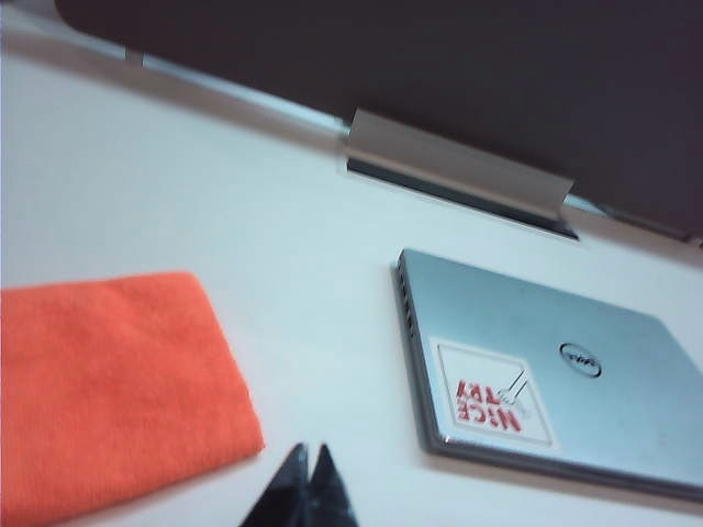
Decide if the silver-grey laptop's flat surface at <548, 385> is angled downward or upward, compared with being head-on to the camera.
Up.
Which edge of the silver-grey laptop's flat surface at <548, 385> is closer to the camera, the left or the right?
Left.
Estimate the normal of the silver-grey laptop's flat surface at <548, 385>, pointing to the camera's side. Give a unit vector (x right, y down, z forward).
(0.32, -0.78, -0.54)
